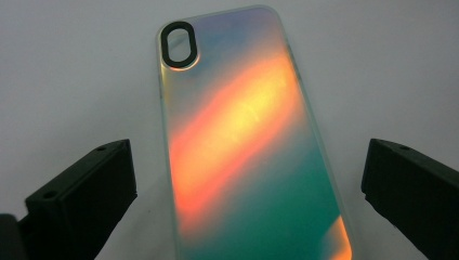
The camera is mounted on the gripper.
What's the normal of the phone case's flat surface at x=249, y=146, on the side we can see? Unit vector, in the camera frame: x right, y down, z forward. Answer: (-0.04, -0.36, -0.93)
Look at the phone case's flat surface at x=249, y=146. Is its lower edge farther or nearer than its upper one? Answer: Nearer.
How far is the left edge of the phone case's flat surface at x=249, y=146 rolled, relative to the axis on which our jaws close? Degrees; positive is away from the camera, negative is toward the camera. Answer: 2
